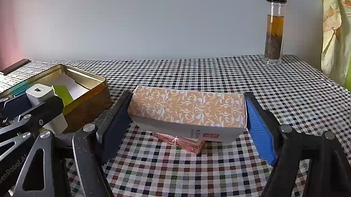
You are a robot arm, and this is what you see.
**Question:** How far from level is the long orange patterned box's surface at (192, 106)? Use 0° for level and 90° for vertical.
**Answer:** 26°

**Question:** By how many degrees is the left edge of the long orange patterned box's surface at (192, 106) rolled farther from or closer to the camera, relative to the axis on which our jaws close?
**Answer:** farther by 1°

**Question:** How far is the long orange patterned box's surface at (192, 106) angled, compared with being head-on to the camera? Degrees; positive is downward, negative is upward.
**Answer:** -27

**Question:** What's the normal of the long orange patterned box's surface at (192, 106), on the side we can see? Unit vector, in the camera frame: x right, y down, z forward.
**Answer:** x=-0.07, y=-0.50, z=-0.86

